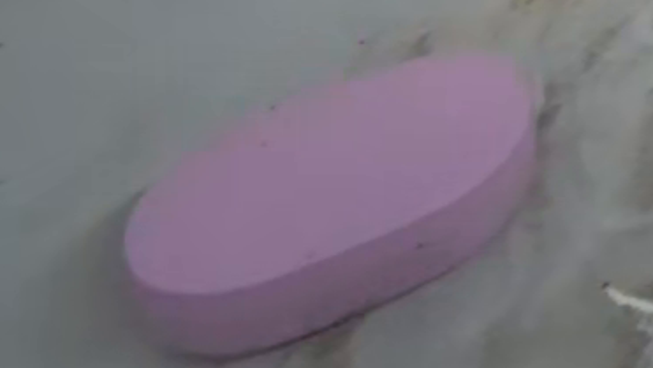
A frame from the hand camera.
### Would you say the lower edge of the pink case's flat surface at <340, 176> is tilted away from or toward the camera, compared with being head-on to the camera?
toward

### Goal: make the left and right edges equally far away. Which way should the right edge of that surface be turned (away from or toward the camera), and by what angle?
turn it away from the camera by 15°

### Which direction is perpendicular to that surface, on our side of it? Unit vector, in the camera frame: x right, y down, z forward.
(-0.20, -0.62, -0.76)

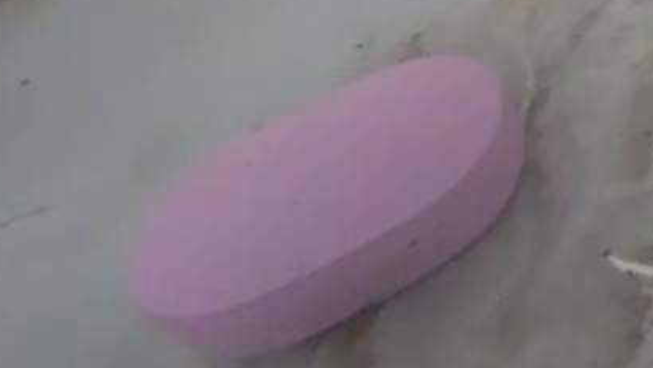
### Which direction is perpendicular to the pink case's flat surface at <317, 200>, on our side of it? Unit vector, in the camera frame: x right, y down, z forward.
(-0.39, -0.54, -0.75)

